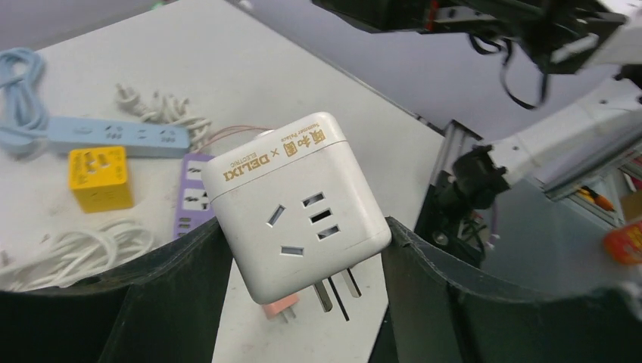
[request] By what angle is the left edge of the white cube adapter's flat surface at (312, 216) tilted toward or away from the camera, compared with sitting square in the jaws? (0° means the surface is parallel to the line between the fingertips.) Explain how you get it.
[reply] Normal (right, down, forward): (-0.02, -0.13, -0.99)
Line between the fingertips: (1.00, 0.01, -0.01)
Result: Away by 1°
